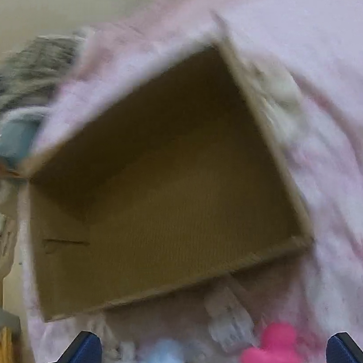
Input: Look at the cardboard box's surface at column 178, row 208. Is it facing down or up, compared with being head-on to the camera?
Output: Up
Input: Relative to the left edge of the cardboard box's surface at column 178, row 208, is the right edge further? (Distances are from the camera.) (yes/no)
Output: No
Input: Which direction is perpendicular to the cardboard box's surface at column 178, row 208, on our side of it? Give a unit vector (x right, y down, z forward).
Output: [-0.52, -0.26, -0.81]
